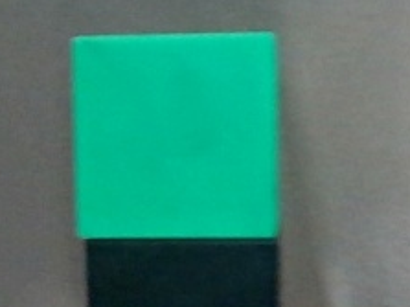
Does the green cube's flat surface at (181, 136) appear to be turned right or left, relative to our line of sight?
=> left
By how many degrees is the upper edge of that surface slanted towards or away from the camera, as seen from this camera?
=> away from the camera by 4 deg
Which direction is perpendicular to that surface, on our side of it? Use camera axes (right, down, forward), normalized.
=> x=-0.13, y=-0.04, z=-0.99
